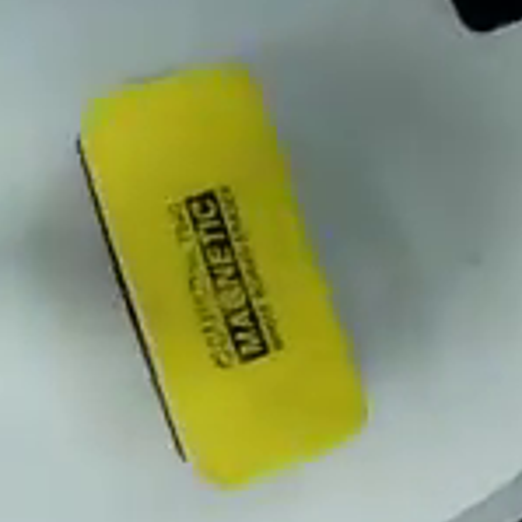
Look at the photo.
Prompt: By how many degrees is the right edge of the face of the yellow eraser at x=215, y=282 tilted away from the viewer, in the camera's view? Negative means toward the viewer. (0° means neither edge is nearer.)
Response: 13

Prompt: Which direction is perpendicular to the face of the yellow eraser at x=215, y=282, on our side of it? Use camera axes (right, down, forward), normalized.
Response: (0.28, -0.05, -0.96)

